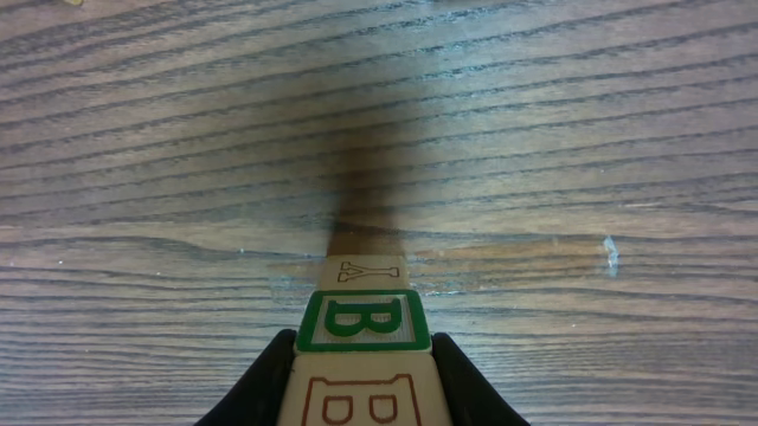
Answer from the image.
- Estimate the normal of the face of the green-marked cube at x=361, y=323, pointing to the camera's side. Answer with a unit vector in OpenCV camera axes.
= (0.03, -0.95, -0.32)
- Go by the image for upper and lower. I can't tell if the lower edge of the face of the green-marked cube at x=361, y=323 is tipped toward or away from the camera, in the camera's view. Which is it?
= toward the camera
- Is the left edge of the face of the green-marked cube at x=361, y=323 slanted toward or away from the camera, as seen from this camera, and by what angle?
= toward the camera by 1°
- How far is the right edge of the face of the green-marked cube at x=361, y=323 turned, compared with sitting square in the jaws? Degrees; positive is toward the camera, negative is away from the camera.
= -1
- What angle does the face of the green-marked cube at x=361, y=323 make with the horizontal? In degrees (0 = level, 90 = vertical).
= 86°
